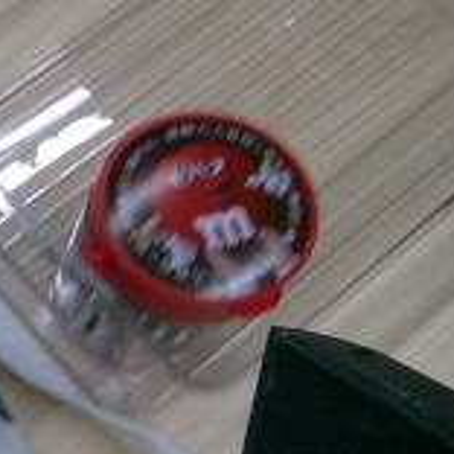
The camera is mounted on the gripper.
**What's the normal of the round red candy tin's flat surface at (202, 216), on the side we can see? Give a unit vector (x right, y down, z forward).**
[0.28, -0.47, -0.84]

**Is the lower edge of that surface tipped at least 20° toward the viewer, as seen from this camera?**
Yes

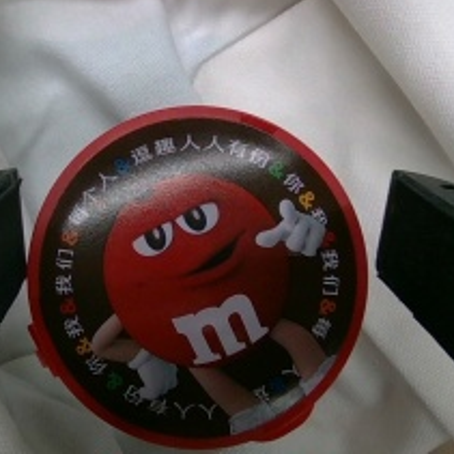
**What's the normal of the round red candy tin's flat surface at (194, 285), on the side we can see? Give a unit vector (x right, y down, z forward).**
[0.13, 0.05, -0.99]

